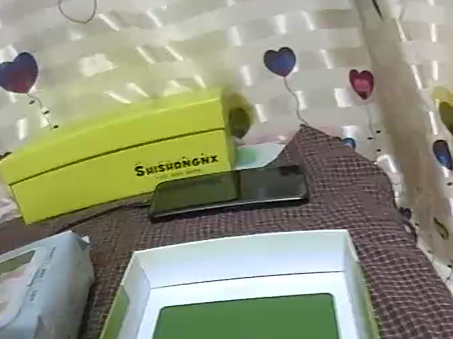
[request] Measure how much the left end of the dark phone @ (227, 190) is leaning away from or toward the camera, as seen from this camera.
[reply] away from the camera by 3°
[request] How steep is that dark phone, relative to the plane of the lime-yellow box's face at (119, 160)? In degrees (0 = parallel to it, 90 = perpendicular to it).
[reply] 1°
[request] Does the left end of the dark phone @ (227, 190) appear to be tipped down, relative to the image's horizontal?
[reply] yes
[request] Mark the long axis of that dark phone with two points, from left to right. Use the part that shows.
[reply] (146, 205) and (309, 181)
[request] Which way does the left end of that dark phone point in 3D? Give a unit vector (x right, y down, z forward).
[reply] x=-0.99, y=0.16, z=0.04
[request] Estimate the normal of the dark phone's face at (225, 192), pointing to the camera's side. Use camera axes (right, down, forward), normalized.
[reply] x=-0.16, y=-0.89, z=-0.43
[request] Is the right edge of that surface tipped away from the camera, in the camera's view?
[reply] no
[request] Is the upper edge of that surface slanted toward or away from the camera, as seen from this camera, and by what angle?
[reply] away from the camera by 61°
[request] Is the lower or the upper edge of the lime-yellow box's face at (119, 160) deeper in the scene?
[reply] the lower edge
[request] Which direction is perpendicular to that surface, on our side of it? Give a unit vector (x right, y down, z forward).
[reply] x=-0.02, y=0.30, z=-0.96
